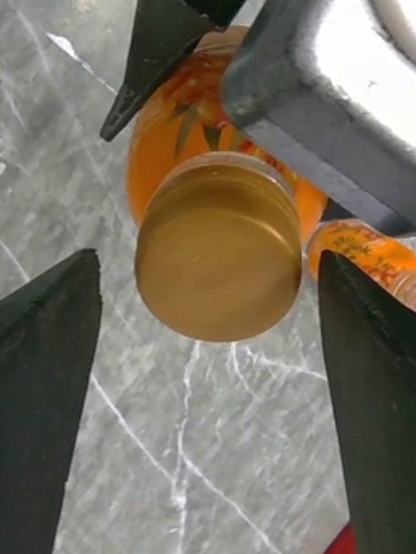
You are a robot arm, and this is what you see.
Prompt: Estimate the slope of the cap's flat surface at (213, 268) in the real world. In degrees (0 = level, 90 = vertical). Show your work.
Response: Normal (right, down, forward): (-0.05, 0.54, -0.84)
Up: (0.42, 0.38, -0.82)
Result: 29°.

